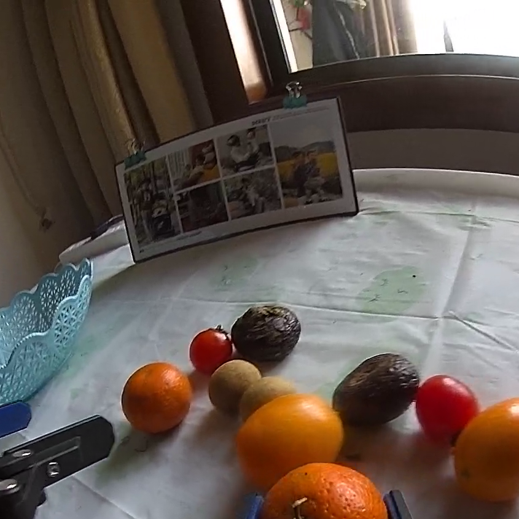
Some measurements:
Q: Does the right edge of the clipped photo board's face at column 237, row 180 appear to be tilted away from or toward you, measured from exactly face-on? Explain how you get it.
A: Normal (right, down, forward): x=-0.27, y=0.13, z=-0.95
Result: Toward.
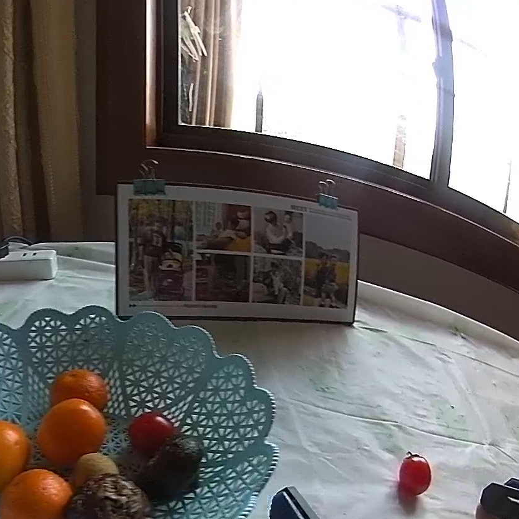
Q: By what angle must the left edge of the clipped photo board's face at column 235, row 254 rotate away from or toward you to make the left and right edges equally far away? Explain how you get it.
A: Normal (right, down, forward): x=0.39, y=0.00, z=-0.92
Result: Turn it away from me by 20 degrees.
